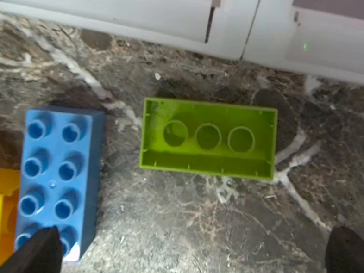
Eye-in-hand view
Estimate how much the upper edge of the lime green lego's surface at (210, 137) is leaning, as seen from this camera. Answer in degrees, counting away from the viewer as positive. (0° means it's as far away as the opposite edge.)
-11

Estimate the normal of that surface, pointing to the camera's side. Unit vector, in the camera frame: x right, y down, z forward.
(-0.12, 0.19, -0.97)

